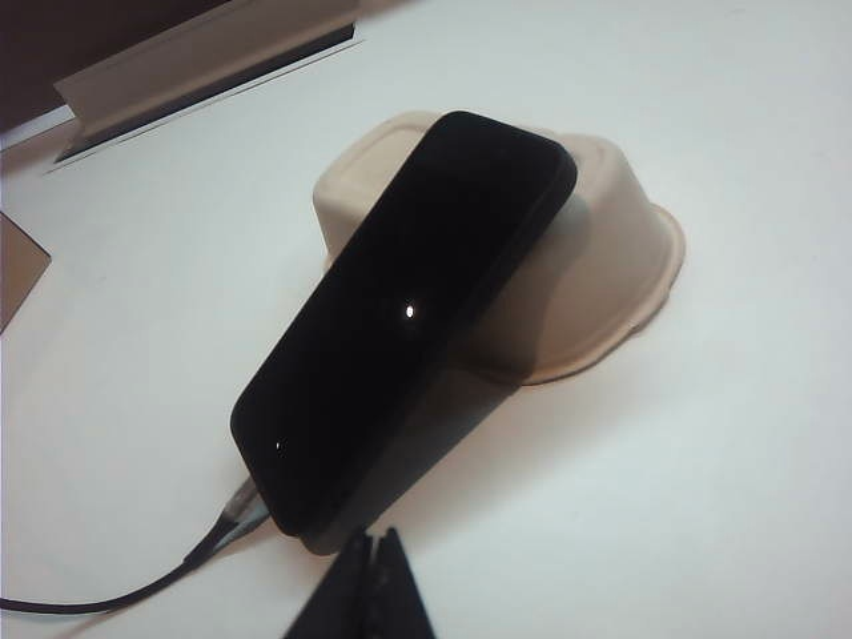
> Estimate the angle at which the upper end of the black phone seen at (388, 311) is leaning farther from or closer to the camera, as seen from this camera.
3 deg closer
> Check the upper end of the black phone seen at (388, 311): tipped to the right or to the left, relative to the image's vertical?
Right
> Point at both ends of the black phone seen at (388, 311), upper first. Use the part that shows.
(521, 117) and (250, 510)
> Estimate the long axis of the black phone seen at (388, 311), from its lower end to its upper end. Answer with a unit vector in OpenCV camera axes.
(0.57, -0.82, -0.02)
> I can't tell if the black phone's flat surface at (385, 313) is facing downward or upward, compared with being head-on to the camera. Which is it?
Up
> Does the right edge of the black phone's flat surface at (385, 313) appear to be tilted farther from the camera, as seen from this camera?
No
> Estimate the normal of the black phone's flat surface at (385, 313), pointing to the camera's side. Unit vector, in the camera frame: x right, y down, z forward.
(-0.55, -0.37, -0.75)
